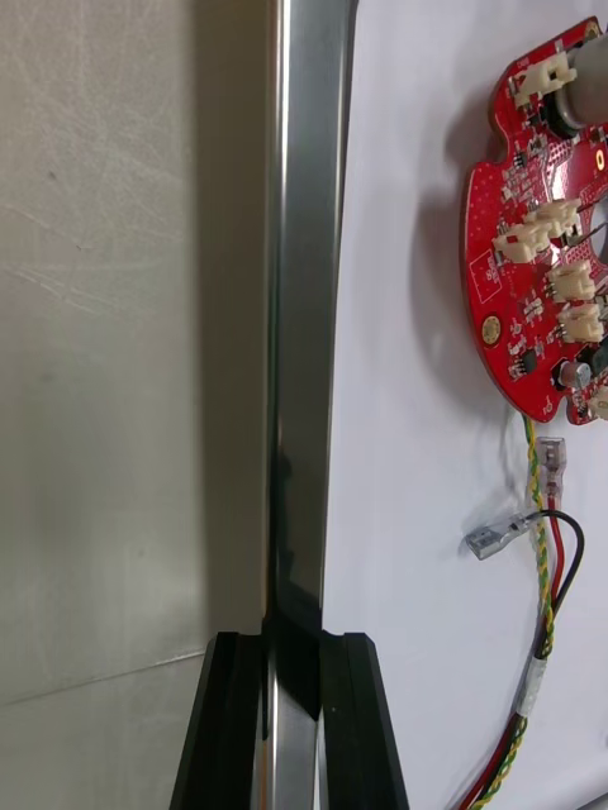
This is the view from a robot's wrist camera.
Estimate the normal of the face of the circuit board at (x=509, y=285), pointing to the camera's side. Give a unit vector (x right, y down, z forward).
x=0.43, y=0.17, z=-0.89
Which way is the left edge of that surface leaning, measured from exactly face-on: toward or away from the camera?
toward the camera
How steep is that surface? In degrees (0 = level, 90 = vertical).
5°
